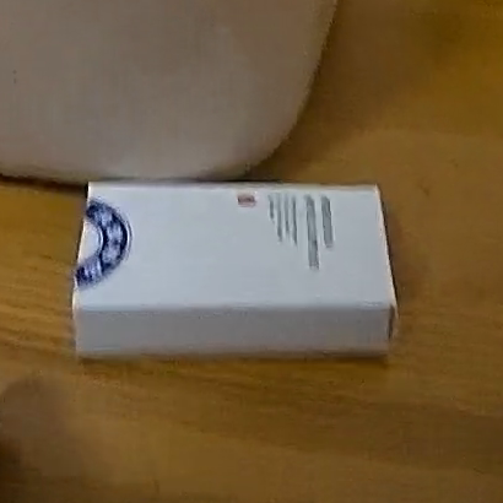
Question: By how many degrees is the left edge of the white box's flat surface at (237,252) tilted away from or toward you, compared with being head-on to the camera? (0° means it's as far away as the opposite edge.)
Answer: 0°

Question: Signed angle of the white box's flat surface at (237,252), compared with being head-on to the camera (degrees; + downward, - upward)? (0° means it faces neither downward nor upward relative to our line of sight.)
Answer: -37

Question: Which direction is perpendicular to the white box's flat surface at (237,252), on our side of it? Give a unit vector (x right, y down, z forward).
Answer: x=0.01, y=-0.61, z=-0.80

